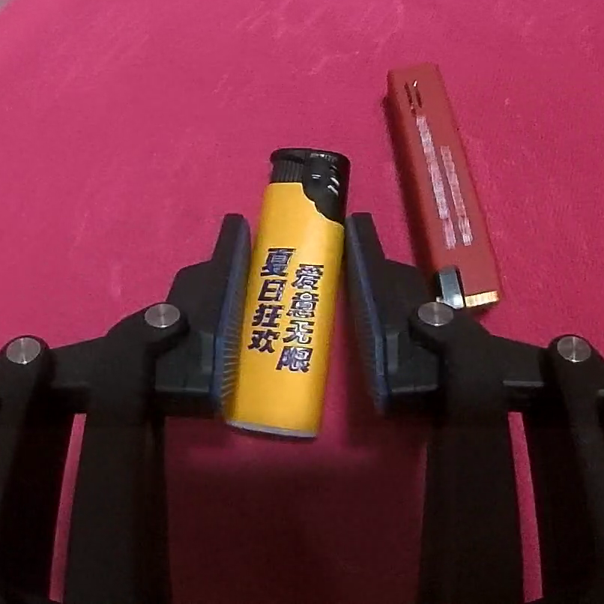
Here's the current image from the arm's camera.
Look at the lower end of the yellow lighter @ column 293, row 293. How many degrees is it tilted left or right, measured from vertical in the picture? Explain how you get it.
Ends: lower column 271, row 435; upper column 313, row 148
Result: Left by 8 degrees.
